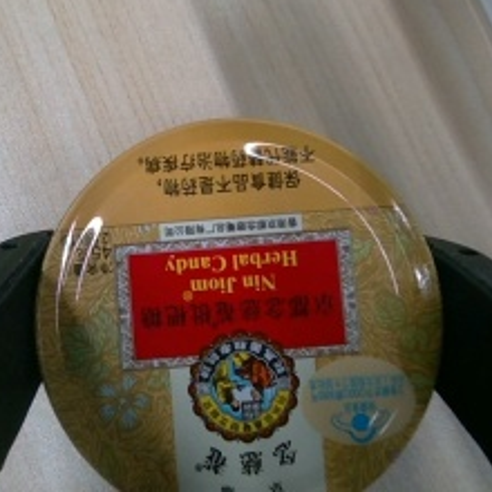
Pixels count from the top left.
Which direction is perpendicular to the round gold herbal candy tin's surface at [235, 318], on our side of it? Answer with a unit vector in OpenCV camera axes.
(0.13, -0.02, -0.99)
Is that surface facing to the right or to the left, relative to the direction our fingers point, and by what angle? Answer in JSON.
{"direction": "none", "degrees": 0}
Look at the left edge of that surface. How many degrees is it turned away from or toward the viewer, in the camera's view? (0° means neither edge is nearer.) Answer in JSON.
{"direction": "toward", "degrees": 7}
